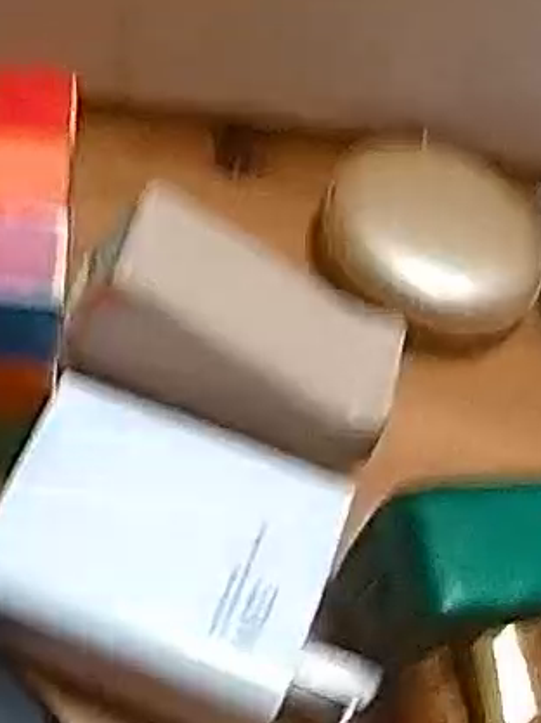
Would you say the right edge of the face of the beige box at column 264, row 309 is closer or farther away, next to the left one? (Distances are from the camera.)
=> Farther away.
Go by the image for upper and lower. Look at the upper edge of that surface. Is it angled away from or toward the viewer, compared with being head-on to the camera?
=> Away from the viewer.
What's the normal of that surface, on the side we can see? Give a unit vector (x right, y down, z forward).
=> (0.47, -0.41, -0.78)
